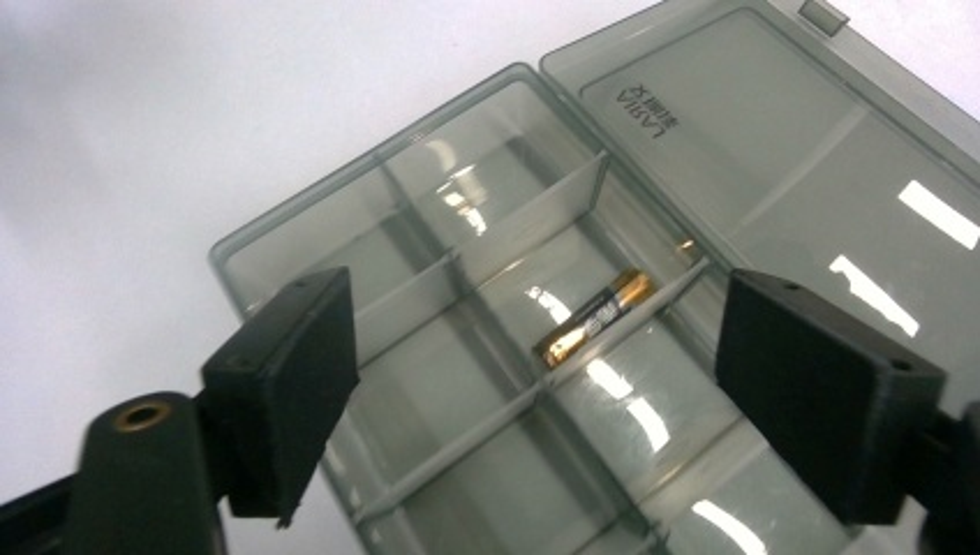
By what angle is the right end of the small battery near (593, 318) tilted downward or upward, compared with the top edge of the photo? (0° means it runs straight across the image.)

39 deg up

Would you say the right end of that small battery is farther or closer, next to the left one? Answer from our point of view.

Farther

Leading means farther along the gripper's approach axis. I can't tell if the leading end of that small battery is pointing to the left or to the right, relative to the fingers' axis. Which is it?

Right

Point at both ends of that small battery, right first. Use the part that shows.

(646, 275) and (542, 359)

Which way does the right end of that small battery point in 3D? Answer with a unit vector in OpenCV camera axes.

[0.78, -0.57, 0.26]

